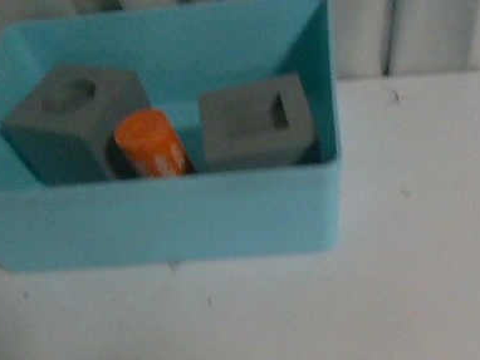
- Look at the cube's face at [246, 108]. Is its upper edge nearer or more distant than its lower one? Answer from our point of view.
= more distant
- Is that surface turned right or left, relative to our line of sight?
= left
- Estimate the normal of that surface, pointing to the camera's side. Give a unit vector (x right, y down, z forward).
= [-0.19, -0.70, -0.69]
